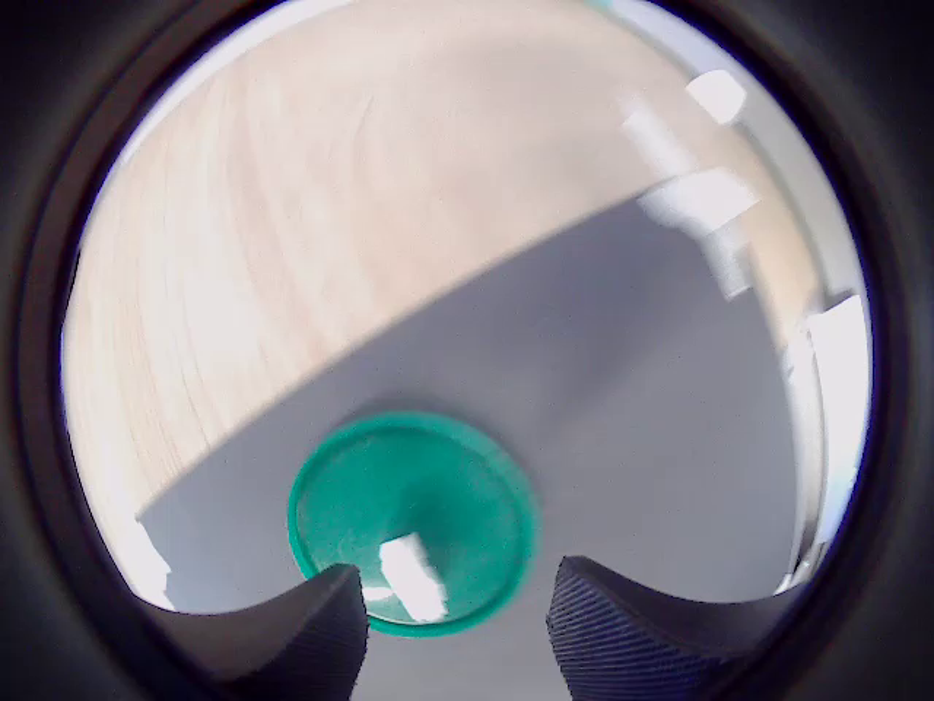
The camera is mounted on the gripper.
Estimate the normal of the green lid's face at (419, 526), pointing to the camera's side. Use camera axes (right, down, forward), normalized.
(0.11, -0.11, -0.99)

